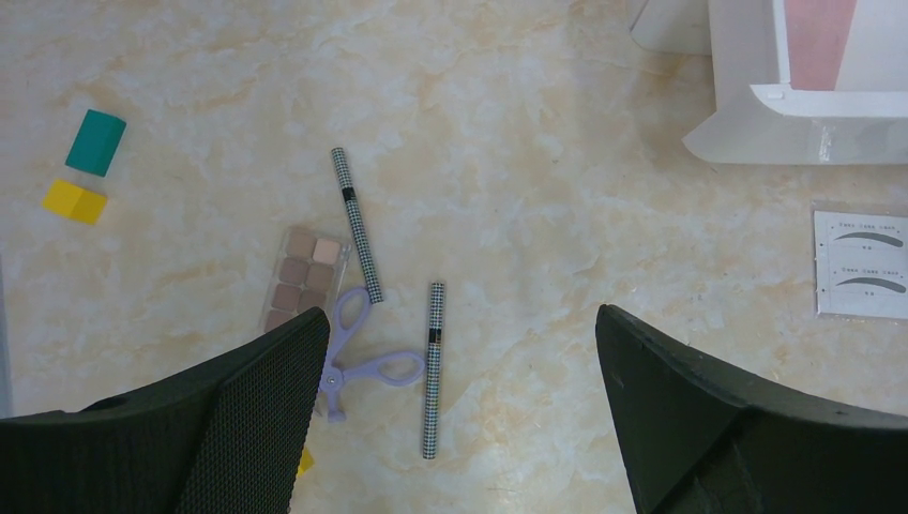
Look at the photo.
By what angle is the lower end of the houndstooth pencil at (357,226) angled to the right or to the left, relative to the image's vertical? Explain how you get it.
Ends: lower (378,302); upper (336,147)
Result: to the right by 15 deg
